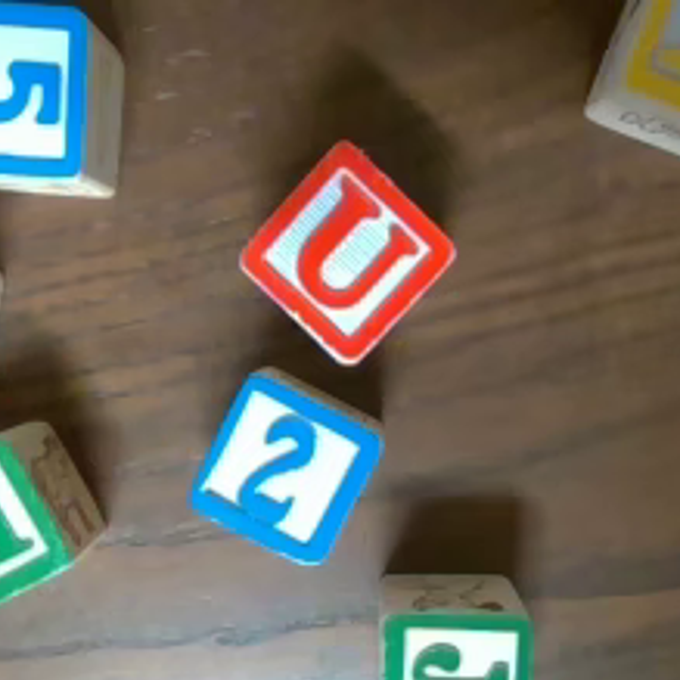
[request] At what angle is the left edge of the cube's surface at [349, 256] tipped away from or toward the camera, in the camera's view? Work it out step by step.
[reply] Normal (right, down, forward): [-0.03, 0.02, -1.00]
Result: Away by 1°
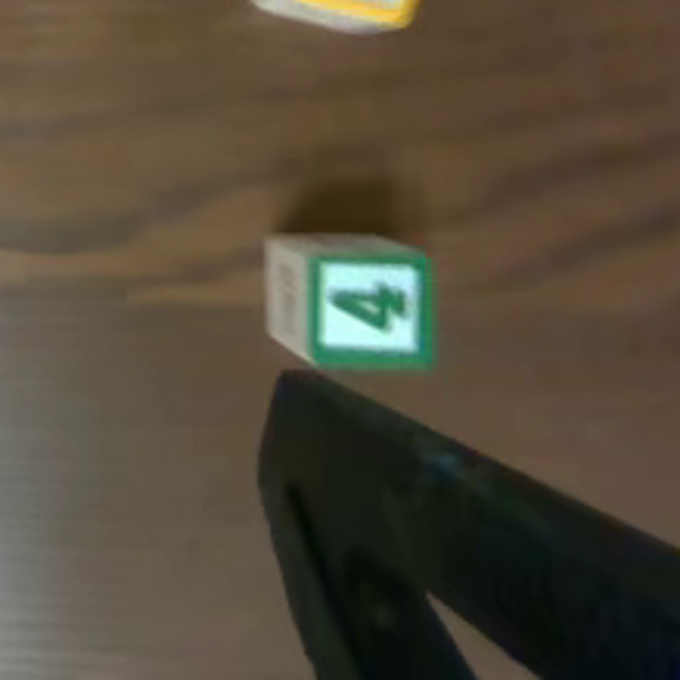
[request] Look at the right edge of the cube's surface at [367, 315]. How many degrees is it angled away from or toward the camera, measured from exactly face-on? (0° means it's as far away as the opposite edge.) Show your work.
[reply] Normal (right, down, forward): [0.34, 0.20, -0.92]
Result: Away by 21°
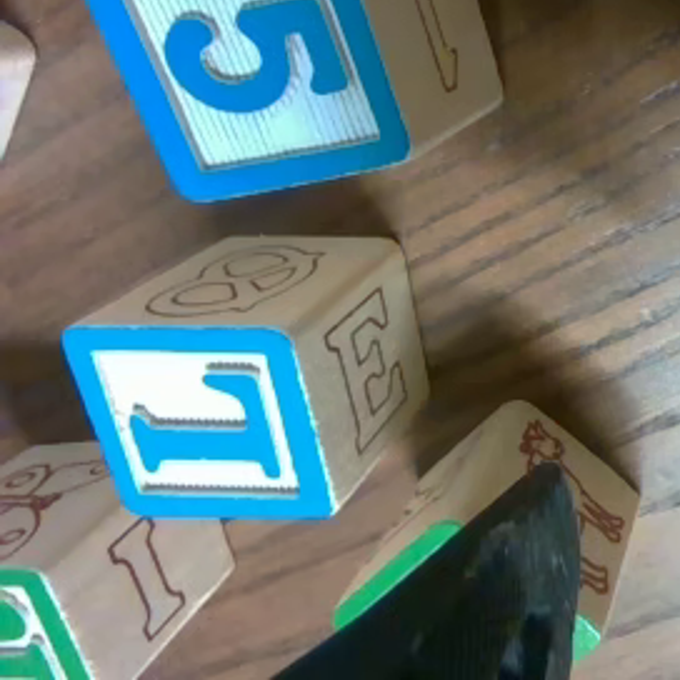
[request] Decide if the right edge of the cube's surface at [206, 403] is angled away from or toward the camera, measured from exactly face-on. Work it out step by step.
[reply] Normal (right, down, forward): [-0.47, 0.46, -0.75]
Result: Toward
